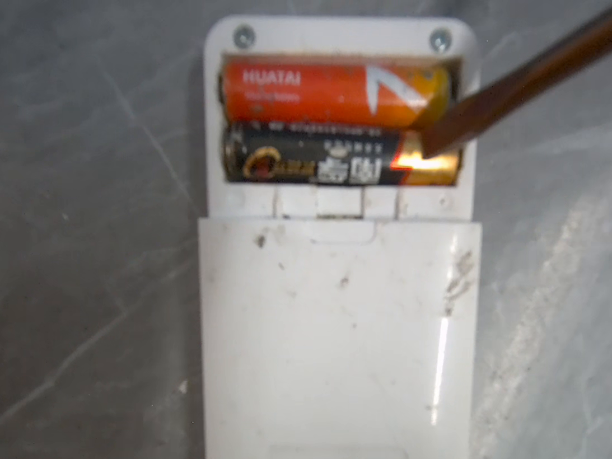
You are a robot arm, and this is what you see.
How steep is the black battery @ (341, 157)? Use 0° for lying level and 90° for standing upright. 2°
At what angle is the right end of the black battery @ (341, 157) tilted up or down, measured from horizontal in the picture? down by 5°
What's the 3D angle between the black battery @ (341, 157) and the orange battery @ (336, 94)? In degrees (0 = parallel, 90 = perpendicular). 2°
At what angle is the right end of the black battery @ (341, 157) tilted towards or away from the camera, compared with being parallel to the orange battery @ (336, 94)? 0°
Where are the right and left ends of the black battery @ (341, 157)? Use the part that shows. (458, 168) and (222, 146)
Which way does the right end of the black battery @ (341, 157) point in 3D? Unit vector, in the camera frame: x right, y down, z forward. [0.99, 0.07, -0.07]
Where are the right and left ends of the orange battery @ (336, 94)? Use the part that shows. (450, 101) and (221, 88)
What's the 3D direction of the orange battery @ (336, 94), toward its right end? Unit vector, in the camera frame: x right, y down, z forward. [1.00, 0.04, -0.07]
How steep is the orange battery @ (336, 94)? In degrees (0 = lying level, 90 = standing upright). 2°
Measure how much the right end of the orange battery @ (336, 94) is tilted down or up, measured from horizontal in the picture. down by 3°
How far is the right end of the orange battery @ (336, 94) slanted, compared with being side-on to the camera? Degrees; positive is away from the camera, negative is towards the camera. 0
